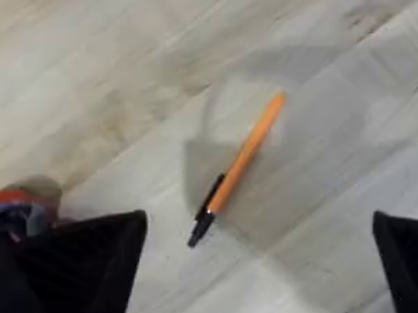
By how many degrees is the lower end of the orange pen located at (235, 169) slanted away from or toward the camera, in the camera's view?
1° away

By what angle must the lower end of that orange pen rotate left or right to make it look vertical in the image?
turn it 33° right

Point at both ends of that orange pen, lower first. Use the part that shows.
(187, 245) and (283, 94)

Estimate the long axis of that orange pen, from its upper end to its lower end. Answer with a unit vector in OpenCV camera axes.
(-0.54, 0.84, 0.02)

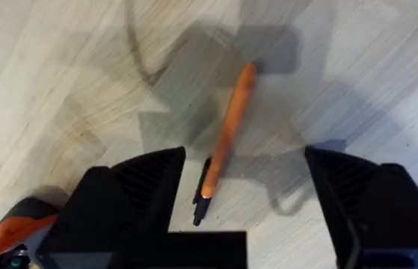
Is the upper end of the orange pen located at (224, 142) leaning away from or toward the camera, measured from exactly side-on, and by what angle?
28° toward

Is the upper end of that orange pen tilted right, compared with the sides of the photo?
yes

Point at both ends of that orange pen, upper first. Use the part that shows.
(253, 63) and (193, 224)

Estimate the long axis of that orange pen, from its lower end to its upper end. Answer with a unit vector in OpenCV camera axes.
(0.29, -0.86, -0.42)

